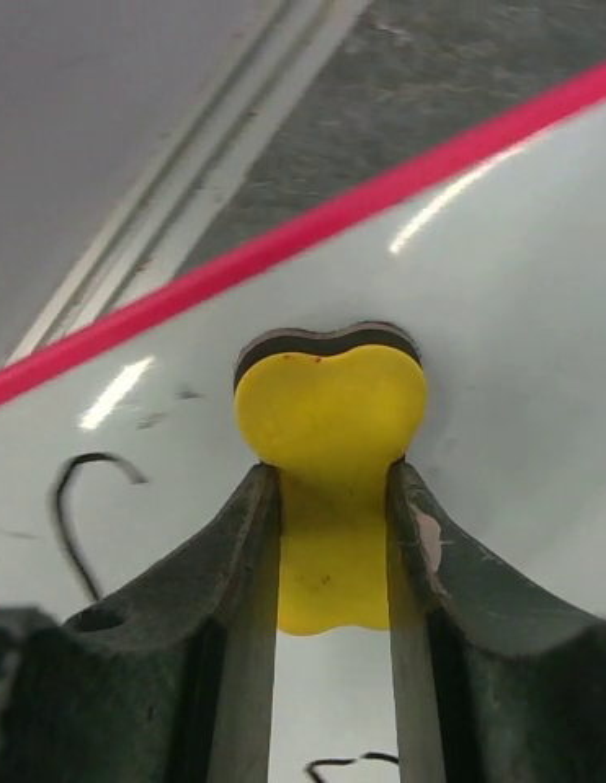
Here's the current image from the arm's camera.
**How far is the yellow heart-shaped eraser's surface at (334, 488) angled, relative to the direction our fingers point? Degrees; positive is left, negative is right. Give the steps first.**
Normal (right, down, forward): x=0.00, y=0.31, z=-0.95
Fingers: x=0.03, y=-0.77, z=0.64
Result: -3

